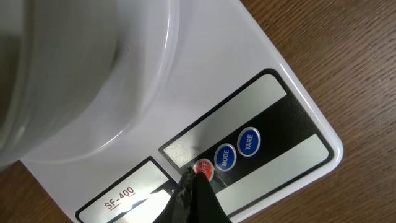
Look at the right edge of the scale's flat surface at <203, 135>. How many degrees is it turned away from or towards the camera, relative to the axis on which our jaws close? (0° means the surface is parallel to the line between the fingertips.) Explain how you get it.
Normal (right, down, forward): (-0.12, 0.26, -0.96)
Line between the fingertips: (1.00, 0.01, 0.00)
Result: towards by 7°

